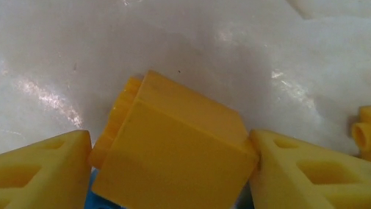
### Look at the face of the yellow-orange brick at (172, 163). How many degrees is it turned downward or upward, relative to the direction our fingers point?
21° up.

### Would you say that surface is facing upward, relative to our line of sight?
No.

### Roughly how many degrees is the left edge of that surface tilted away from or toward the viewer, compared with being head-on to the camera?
1° toward.

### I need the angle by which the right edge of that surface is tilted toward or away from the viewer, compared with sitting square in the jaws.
0°.

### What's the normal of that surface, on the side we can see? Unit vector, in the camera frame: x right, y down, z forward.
x=0.06, y=0.31, z=-0.95

